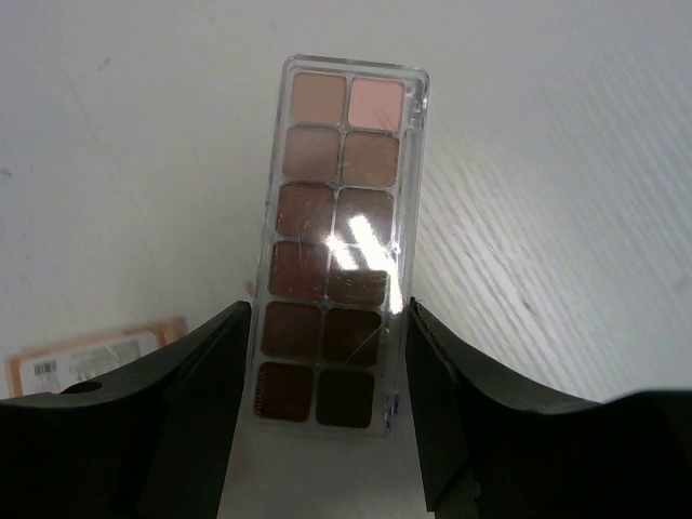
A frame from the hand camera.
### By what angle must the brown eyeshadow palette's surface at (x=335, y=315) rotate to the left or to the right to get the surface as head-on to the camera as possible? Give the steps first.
Normal (right, down, forward): x=-0.07, y=-0.10, z=-0.99
Result: turn it 6° to the right

